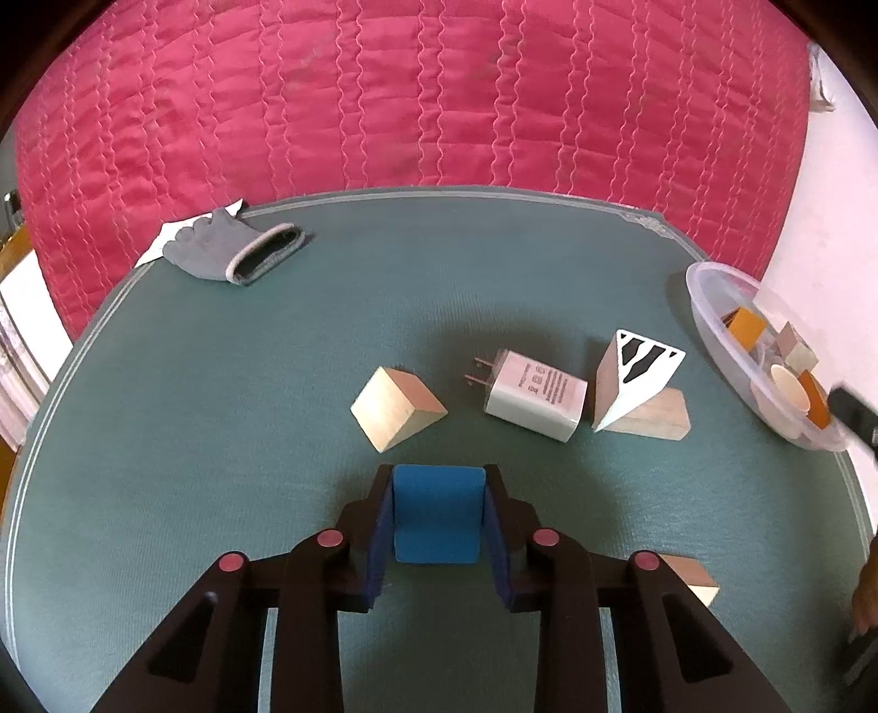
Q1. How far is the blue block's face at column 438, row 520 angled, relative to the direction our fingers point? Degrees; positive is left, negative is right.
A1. 1

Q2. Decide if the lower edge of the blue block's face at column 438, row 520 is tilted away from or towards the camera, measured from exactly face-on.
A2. Away

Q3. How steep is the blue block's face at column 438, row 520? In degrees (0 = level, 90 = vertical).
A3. 50 deg

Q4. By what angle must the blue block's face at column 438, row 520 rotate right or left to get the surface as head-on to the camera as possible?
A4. Turn it right by 1 deg

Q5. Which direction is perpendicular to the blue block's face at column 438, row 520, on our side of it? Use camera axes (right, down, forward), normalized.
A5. (-0.01, 0.09, -1.00)

